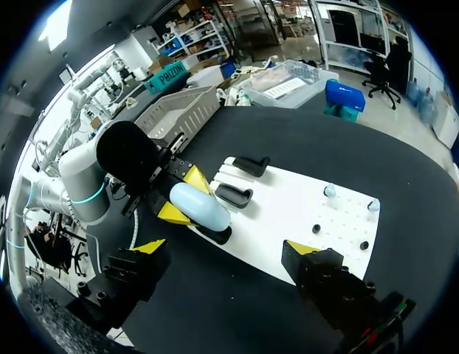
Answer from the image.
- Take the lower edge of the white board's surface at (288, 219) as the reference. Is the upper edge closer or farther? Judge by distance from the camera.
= Farther.
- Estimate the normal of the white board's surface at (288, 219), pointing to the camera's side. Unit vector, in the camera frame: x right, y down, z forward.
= x=-0.36, y=-0.54, z=-0.77
